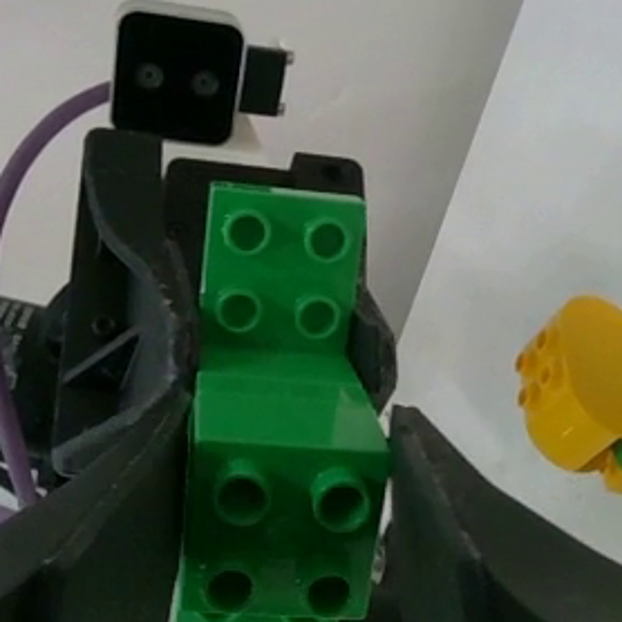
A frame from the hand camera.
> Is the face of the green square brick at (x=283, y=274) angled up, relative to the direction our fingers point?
Yep
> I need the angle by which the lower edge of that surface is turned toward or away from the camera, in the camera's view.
Away by 5°
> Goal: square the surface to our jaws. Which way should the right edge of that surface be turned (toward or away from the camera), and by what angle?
Turn it toward the camera by 6°
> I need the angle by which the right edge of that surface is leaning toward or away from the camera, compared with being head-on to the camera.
Away by 3°
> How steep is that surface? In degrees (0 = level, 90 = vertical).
84°
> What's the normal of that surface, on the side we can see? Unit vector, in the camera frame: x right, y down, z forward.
[0.08, 0.13, -0.99]
